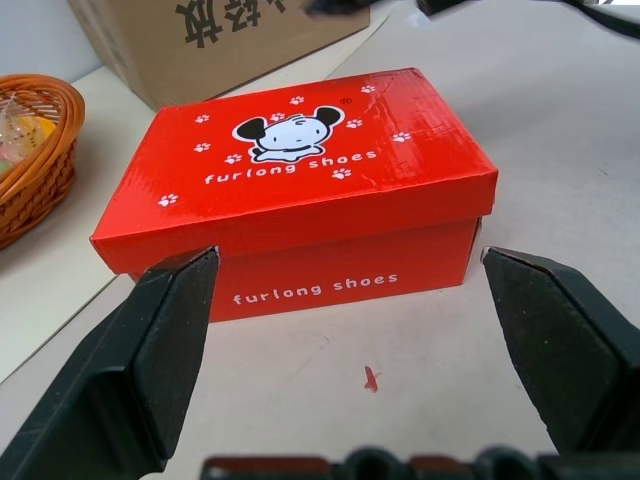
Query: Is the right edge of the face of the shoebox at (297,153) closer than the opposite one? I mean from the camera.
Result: yes
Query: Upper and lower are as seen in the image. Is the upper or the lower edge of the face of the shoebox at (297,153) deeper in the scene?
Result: upper
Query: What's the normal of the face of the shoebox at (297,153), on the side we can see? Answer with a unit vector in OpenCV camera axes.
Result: [-0.15, -0.71, -0.69]
